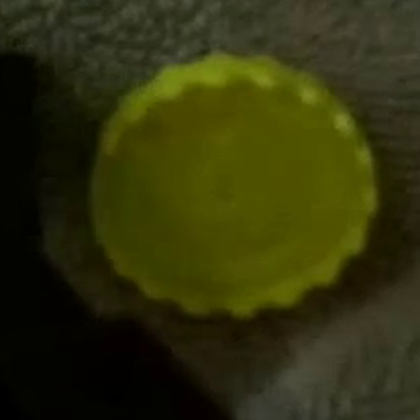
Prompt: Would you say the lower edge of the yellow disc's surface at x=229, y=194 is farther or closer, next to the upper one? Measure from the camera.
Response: Farther.

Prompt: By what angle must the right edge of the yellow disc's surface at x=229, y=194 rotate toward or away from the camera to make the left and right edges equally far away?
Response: Turn it 6° toward the camera.

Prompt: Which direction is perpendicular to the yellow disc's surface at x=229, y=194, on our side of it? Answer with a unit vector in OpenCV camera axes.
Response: [0.08, 0.24, -0.97]

